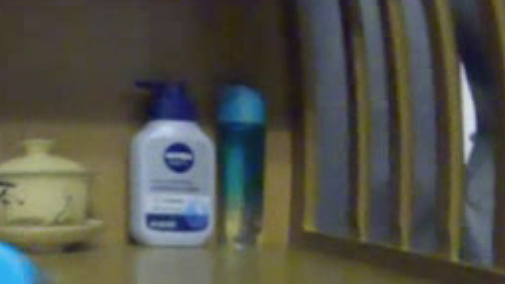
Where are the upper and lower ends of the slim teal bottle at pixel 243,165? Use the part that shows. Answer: 240,83 and 241,247
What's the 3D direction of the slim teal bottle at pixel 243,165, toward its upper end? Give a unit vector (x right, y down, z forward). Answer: [0.02, -1.00, -0.01]
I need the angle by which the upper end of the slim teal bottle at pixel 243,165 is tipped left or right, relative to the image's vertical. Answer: 0°
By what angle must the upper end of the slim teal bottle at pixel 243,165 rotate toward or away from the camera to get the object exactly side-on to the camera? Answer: turn it away from the camera by 3°
